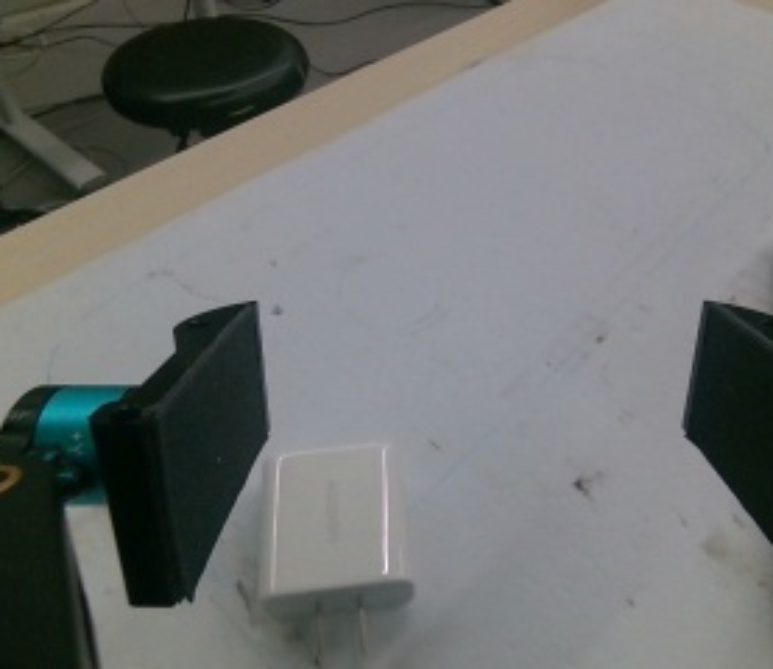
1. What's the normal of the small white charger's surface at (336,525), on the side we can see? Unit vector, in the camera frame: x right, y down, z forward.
(-0.03, -0.64, -0.77)
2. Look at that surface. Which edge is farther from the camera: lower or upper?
Upper
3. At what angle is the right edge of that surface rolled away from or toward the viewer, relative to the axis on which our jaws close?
1 degree away
